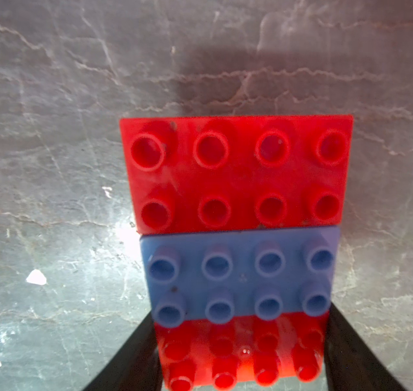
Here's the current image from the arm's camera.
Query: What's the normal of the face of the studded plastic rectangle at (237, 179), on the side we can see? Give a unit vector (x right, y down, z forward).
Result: x=-0.07, y=0.32, z=-0.94
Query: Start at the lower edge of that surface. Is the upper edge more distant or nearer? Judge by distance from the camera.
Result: nearer
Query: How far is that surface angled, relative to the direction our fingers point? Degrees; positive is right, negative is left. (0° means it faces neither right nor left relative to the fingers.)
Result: 6
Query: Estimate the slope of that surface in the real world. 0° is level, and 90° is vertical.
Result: 1°
